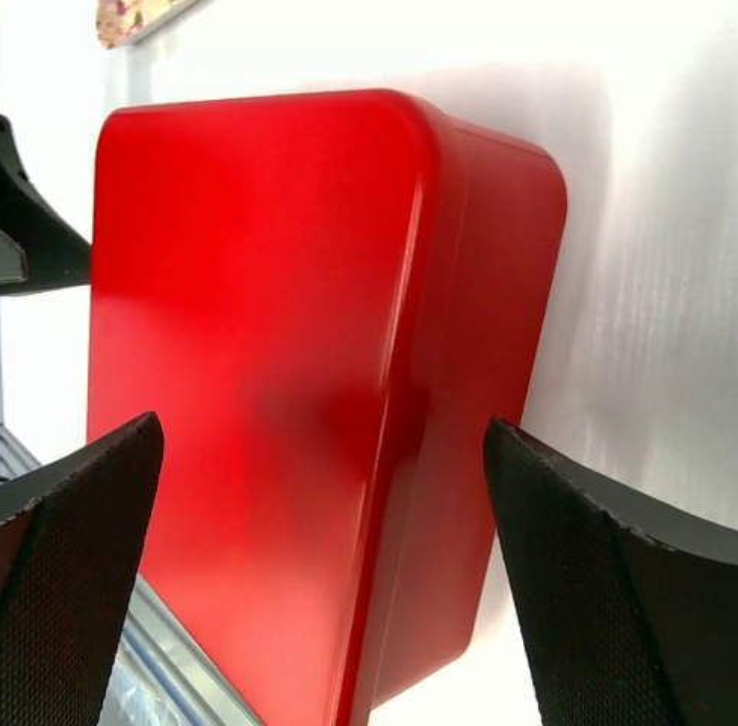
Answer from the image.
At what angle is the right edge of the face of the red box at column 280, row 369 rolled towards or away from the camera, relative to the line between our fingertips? towards the camera by 47°
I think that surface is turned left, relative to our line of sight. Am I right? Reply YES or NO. YES
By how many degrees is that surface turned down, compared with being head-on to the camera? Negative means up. 7
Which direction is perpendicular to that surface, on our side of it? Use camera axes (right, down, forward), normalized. (-0.69, 0.07, -0.72)
